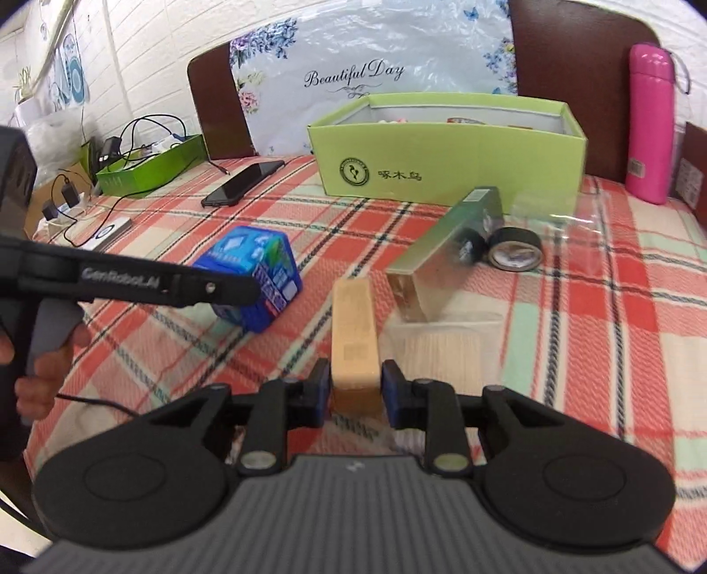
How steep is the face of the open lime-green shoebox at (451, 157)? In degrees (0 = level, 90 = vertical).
86°
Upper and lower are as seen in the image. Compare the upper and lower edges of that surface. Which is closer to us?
upper
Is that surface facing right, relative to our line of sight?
no
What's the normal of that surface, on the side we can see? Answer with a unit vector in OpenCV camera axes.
(-0.44, 0.68, -0.59)
